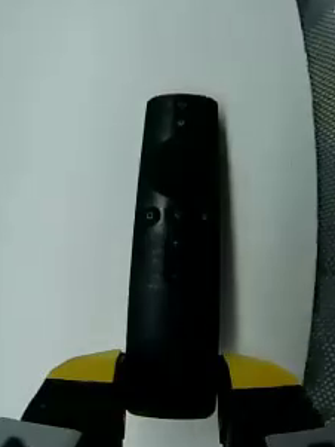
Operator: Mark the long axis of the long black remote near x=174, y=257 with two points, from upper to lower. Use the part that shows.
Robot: x=180, y=94 and x=168, y=418
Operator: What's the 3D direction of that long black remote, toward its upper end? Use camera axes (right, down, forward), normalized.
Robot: (0.04, -0.97, 0.26)
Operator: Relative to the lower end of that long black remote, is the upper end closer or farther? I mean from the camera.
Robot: Farther
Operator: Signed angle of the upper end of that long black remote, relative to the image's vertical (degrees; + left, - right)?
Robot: -2
